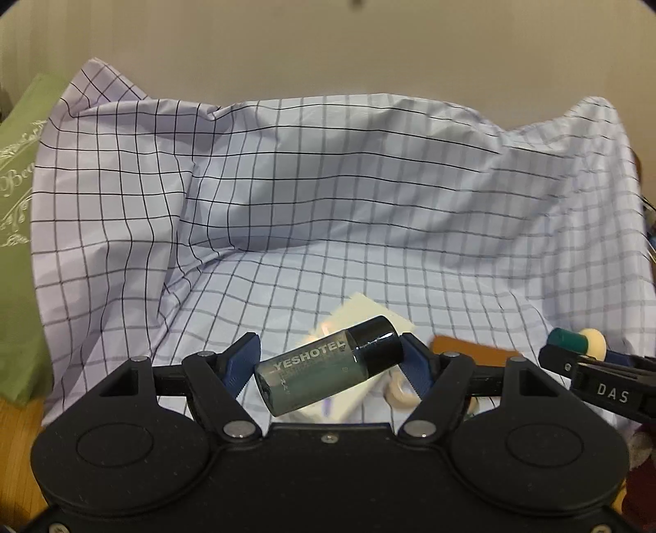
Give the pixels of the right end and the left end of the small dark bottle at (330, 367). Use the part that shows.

(397, 336) and (261, 395)

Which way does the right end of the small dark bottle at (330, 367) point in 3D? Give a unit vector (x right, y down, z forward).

[0.91, -0.35, 0.22]

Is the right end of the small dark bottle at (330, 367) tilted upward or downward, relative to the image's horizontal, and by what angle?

23 degrees upward

